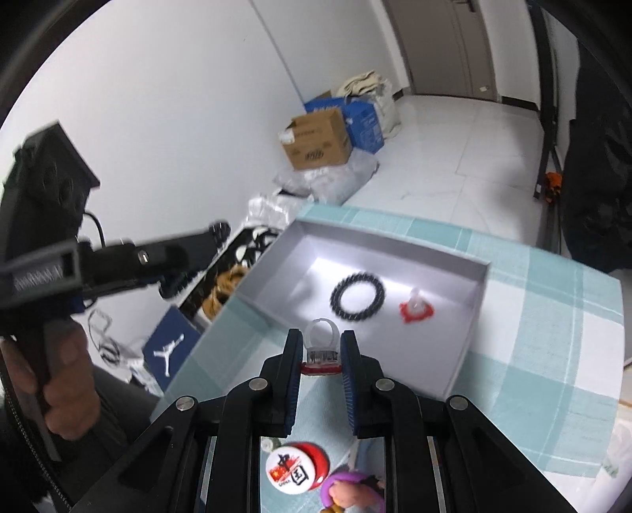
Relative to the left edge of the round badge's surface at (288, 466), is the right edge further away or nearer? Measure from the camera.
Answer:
Nearer.
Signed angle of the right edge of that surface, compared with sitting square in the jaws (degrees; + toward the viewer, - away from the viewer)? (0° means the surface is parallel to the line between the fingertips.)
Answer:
22
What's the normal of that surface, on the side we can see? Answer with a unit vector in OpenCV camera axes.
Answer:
x=-0.39, y=-0.63, z=-0.67
